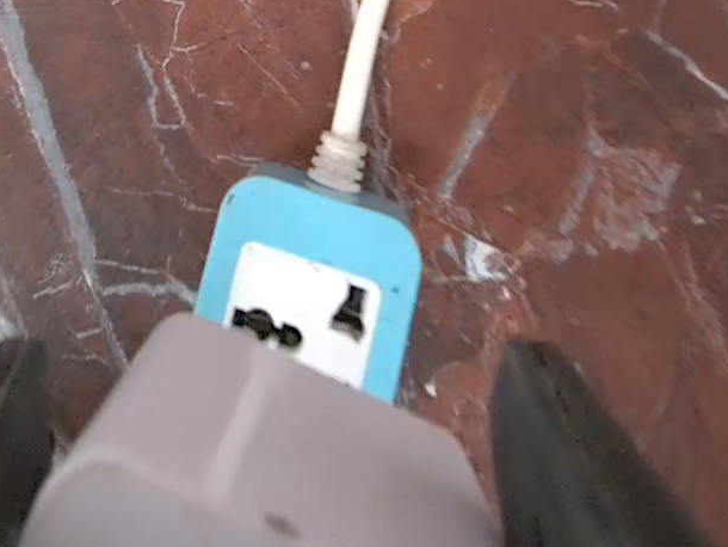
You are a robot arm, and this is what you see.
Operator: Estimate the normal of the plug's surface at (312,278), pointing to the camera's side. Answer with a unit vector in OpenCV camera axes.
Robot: [0.01, 0.21, -0.98]
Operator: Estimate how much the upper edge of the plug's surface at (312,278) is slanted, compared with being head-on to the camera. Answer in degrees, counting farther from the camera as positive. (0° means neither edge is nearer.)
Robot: -12
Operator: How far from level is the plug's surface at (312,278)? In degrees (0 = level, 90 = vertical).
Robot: 1°.
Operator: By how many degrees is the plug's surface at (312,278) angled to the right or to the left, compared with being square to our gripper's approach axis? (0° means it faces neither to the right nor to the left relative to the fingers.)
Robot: 7° to the left.
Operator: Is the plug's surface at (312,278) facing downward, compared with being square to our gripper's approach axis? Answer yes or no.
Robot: No.
